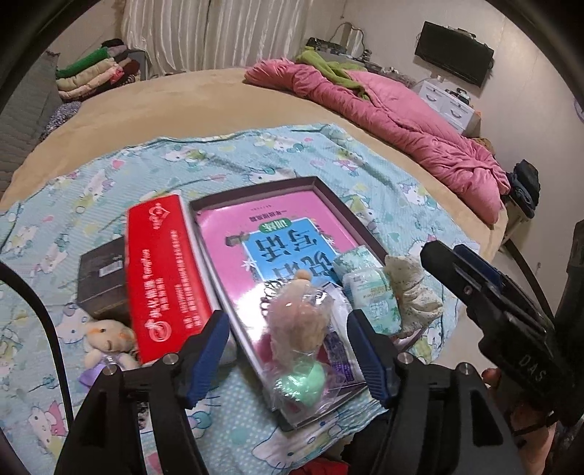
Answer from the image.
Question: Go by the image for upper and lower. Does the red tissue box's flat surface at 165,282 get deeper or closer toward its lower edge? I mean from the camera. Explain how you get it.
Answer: Normal (right, down, forward): (0.16, -0.66, -0.74)
Result: Closer

